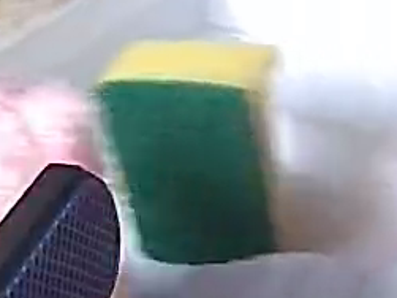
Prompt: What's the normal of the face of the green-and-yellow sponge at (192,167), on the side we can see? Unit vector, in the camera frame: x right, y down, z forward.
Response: x=-0.23, y=0.51, z=-0.83

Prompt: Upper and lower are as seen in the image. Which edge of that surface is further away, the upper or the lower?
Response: the lower edge

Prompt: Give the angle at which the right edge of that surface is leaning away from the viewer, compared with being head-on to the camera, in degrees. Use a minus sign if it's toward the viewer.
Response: -16

